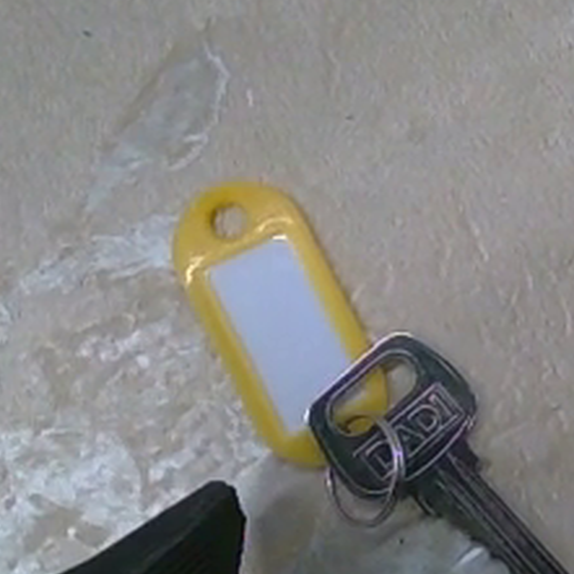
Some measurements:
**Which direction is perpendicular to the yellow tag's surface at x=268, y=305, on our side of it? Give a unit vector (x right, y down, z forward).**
x=-0.19, y=-0.18, z=-0.97

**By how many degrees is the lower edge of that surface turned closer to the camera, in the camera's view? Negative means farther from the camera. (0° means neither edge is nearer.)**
10

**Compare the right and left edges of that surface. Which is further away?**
the left edge

